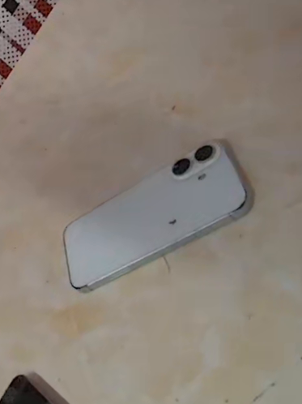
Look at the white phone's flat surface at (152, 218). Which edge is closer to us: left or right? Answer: Right
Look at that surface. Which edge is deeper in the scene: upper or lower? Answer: Upper
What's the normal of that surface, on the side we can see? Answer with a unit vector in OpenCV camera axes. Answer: x=-0.56, y=-0.50, z=-0.66
